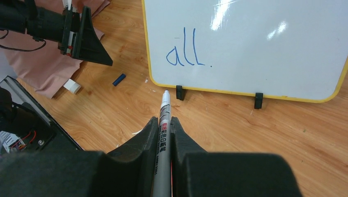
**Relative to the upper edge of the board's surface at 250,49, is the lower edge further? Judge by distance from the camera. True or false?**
True

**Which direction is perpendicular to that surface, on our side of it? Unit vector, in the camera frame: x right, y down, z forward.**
[-0.38, 0.41, -0.83]

